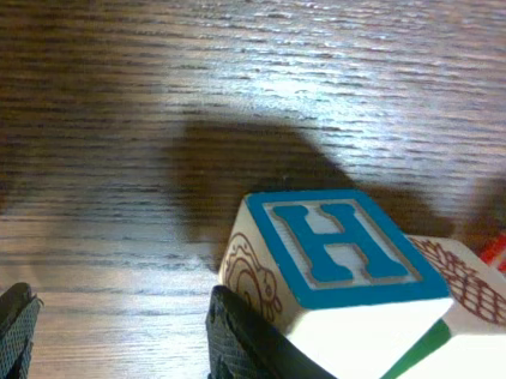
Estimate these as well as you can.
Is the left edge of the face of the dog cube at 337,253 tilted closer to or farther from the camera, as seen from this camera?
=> closer
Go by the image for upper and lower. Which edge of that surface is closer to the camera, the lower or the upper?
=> lower
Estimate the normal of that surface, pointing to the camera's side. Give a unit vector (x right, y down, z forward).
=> x=0.27, y=-0.71, z=-0.65
